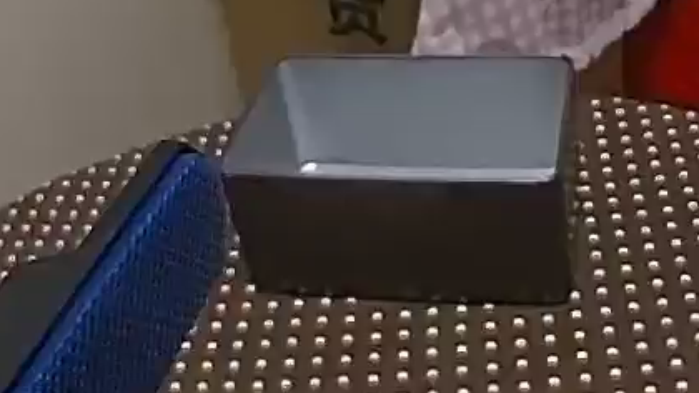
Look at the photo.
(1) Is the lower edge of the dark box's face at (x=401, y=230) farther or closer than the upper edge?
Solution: farther
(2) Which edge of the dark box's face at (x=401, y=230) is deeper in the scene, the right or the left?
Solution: left
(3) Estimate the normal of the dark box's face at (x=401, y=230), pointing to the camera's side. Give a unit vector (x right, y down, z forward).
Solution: x=-0.24, y=0.63, z=-0.74
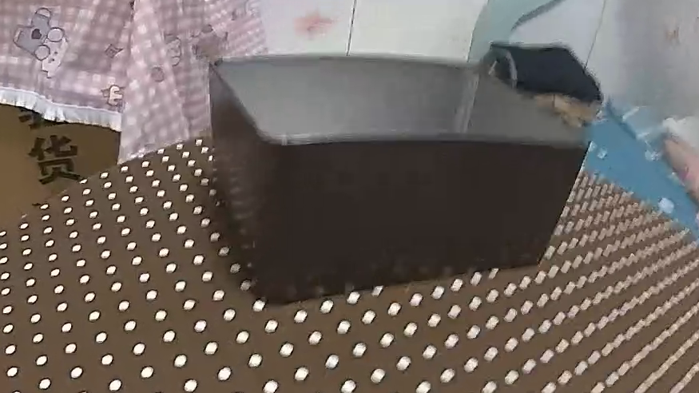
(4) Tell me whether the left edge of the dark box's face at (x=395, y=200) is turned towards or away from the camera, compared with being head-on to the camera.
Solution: towards
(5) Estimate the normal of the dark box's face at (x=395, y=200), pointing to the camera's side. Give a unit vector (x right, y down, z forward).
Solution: x=0.38, y=0.54, z=-0.75
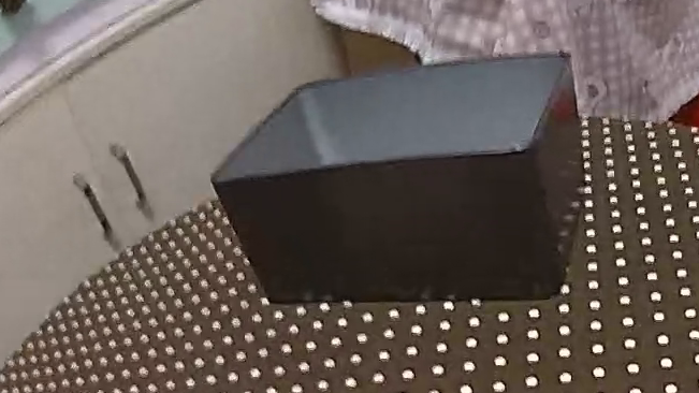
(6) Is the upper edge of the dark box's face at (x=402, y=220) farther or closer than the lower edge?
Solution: closer
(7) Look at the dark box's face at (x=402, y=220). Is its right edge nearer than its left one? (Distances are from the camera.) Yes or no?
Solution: yes
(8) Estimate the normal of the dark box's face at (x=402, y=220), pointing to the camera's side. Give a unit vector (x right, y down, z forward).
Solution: x=-0.36, y=0.57, z=-0.74
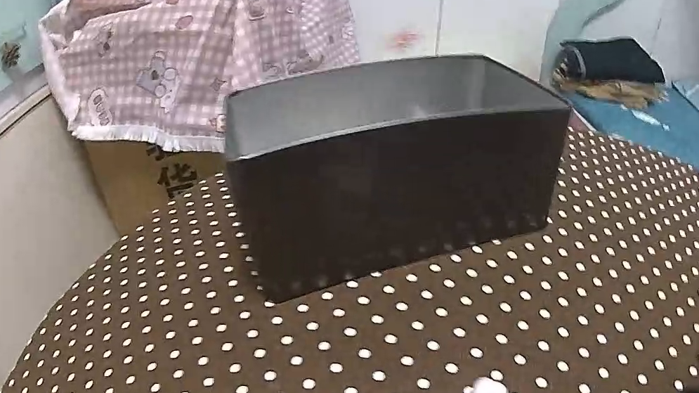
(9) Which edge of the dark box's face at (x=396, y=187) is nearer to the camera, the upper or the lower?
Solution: upper
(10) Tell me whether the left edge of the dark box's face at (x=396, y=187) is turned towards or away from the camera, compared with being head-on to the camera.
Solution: towards
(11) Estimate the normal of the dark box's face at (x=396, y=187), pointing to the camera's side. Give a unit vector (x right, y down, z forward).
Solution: x=0.26, y=0.50, z=-0.83
